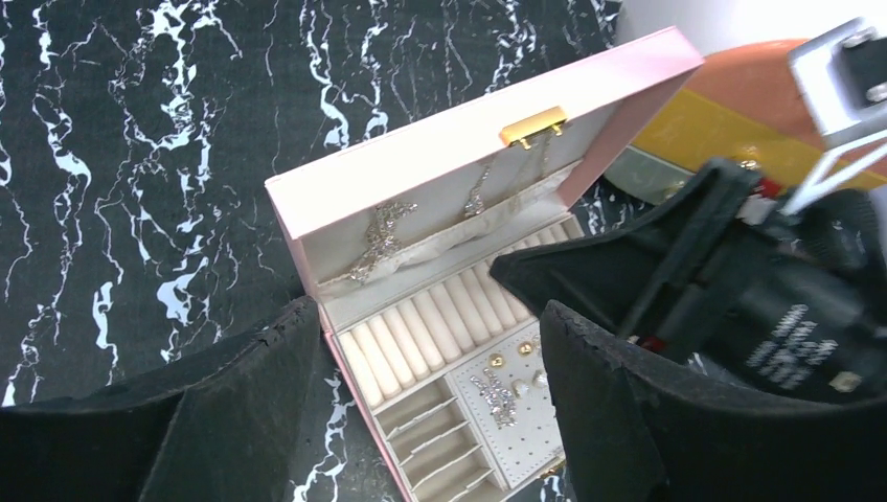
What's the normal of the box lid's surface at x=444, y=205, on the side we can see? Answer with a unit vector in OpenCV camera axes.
x=0.50, y=0.83, z=-0.26

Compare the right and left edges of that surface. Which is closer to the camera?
the left edge

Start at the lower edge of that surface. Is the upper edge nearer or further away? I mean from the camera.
nearer

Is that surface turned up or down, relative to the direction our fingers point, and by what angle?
down by 22 degrees

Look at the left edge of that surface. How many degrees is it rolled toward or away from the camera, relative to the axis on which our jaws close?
toward the camera by 29 degrees

